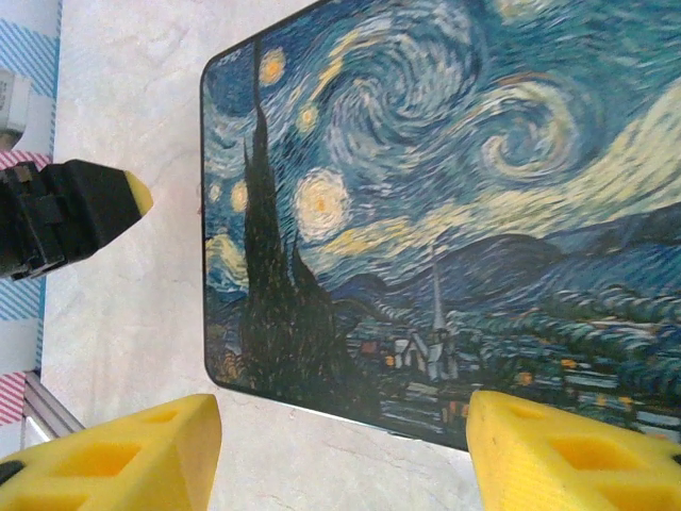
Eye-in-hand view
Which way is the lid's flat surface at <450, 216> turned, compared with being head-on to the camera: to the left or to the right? To the left.
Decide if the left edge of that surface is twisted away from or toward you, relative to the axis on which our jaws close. Away from me.
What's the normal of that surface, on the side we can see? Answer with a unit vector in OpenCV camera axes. [-0.61, 0.00, -0.79]
